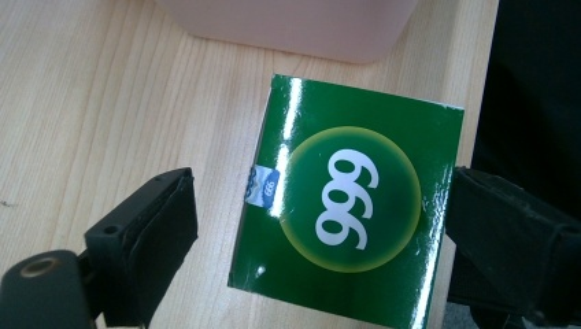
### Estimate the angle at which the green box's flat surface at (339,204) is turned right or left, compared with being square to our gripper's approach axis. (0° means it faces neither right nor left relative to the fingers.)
4 degrees left

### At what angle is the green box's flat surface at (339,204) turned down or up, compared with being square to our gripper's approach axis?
23 degrees up

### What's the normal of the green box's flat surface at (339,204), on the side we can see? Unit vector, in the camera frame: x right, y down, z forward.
[-0.07, -0.09, -0.99]

